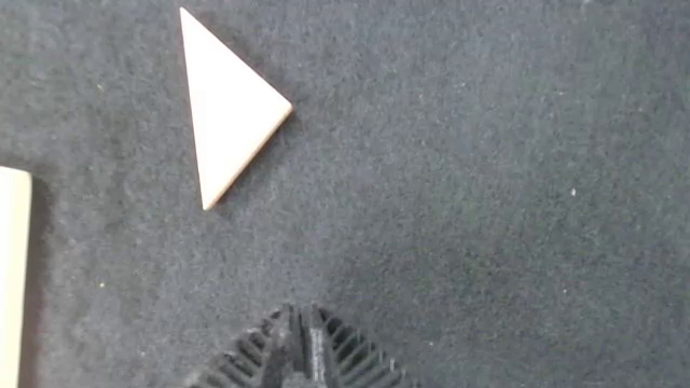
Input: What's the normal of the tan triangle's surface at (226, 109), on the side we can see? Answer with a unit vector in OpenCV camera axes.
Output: [0.03, 0.06, -1.00]
